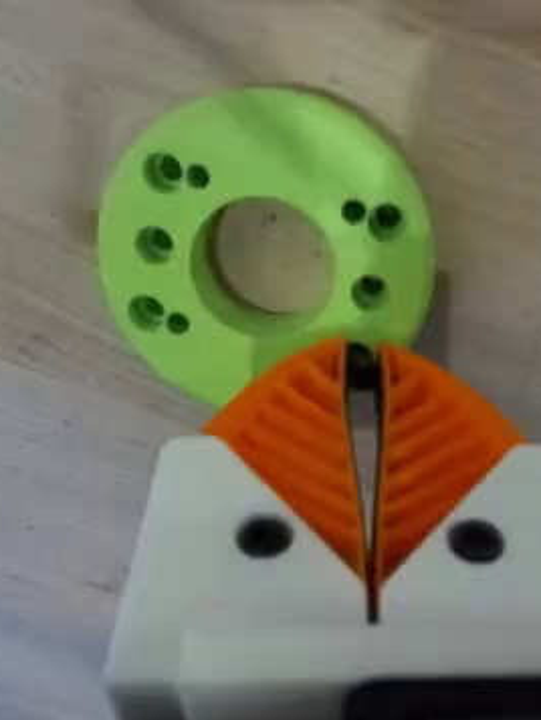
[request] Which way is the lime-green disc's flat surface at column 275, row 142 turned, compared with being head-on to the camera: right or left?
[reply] left
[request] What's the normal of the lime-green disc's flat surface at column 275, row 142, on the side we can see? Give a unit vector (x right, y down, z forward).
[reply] (-0.15, 0.36, -0.92)
